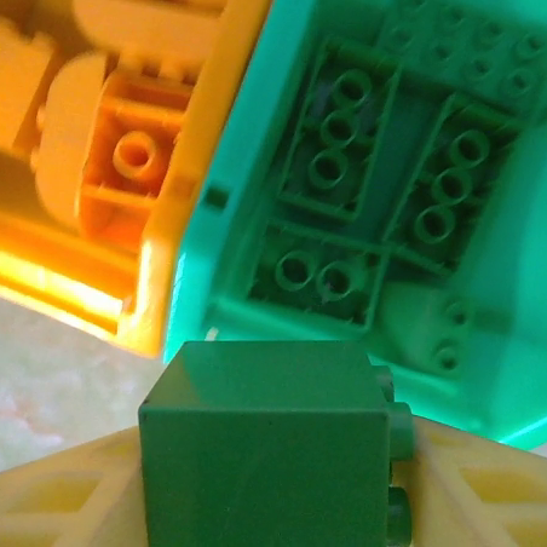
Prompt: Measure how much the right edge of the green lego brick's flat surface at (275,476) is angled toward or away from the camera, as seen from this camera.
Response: 2 degrees toward

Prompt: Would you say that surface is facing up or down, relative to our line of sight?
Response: down

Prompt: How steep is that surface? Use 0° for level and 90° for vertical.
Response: 10 degrees

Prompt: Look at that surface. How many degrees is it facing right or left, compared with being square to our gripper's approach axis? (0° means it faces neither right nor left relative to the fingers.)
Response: 2 degrees left

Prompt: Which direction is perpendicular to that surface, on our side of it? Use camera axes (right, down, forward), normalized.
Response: (-0.03, 0.16, -0.99)

